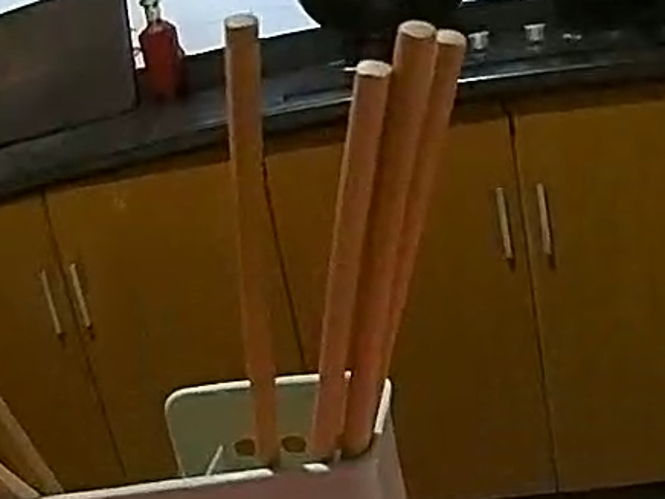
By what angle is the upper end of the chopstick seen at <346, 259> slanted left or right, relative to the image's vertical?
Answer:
Right by 8 degrees
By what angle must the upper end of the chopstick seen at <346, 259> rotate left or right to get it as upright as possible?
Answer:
Turn it left by 15 degrees
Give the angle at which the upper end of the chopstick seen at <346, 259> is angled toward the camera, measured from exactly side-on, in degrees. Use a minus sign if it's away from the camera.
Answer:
42
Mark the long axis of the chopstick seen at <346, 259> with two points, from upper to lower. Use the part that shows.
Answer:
<376, 61> and <321, 459>
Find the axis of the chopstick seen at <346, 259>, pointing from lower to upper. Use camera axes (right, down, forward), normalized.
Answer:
(0.09, -0.77, -0.63)
